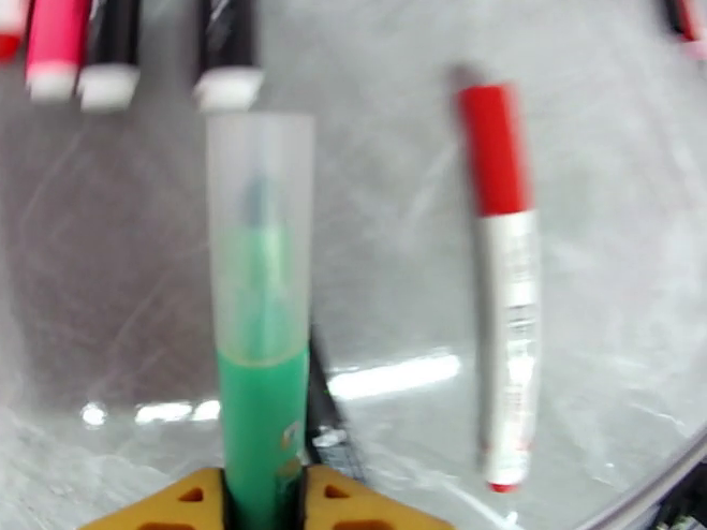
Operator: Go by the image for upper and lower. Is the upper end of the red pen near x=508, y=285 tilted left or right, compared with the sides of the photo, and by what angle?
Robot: 3 deg left
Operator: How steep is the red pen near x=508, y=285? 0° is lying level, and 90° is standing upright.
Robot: 0 deg
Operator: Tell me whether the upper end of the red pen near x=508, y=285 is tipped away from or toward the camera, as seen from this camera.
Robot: Toward the camera
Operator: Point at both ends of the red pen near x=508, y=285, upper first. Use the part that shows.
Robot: x=479, y=79 and x=500, y=492
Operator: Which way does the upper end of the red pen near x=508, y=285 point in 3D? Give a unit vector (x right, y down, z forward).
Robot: (-0.16, -0.96, -0.23)
